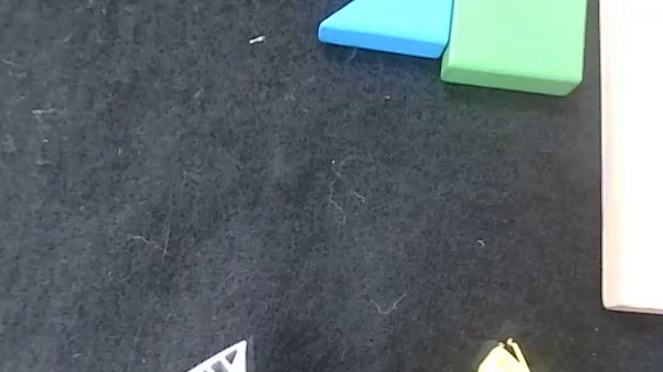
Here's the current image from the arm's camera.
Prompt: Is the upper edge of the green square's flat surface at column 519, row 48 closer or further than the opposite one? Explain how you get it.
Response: Normal (right, down, forward): x=0.10, y=-0.25, z=-0.96
Result: further

